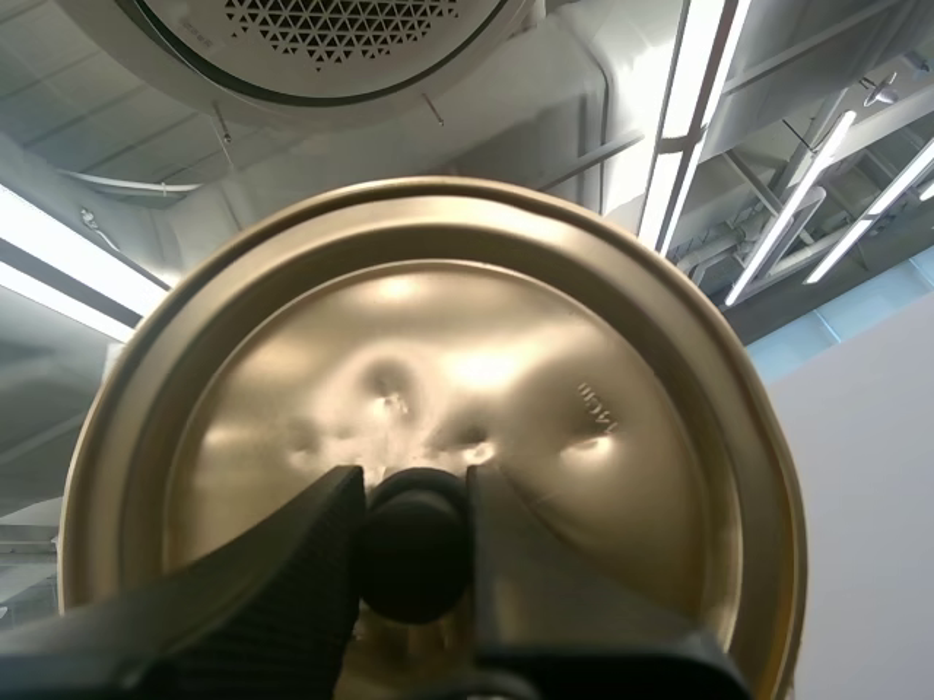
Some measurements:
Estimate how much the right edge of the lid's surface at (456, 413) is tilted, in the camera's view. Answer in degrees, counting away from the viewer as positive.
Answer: -6
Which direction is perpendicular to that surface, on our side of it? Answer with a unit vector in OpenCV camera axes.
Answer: x=-0.09, y=-0.10, z=-0.99
